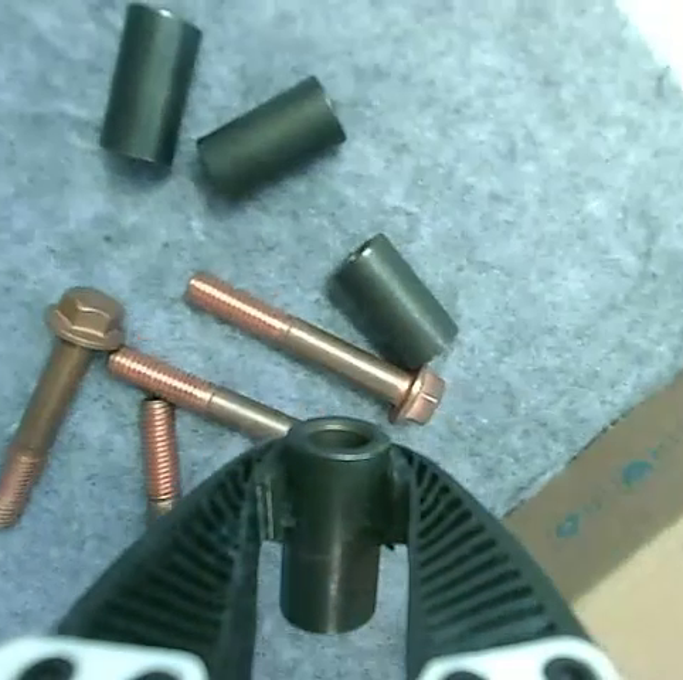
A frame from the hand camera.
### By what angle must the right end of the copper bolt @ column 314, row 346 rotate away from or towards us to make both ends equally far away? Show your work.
Ends: right column 436, row 406; left column 188, row 284
Axis, left to right (right, down, forward): [0.90, 0.44, 0.00]
Result: turn it away from us by 2 degrees

